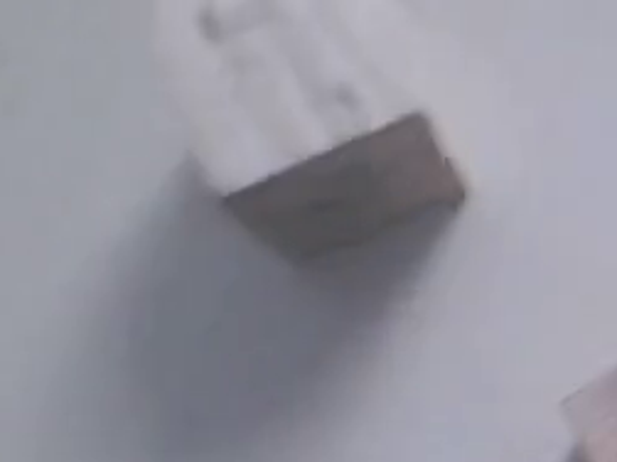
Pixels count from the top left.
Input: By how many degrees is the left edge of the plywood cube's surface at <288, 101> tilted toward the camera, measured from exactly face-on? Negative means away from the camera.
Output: -21
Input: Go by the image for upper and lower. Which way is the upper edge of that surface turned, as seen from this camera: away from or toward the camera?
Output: Away.
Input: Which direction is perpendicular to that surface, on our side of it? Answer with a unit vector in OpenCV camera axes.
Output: [-0.33, -0.30, -0.90]
